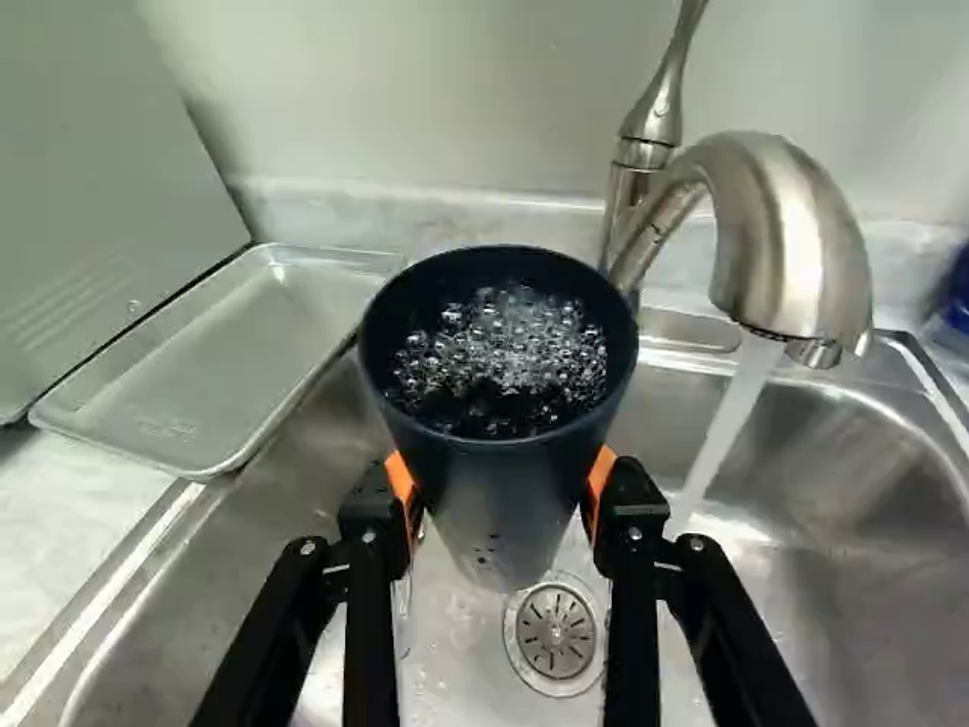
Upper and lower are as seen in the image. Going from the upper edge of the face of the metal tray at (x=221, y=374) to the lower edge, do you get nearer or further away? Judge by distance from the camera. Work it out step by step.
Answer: Normal (right, down, forward): x=-0.06, y=-0.73, z=-0.68
Result: nearer
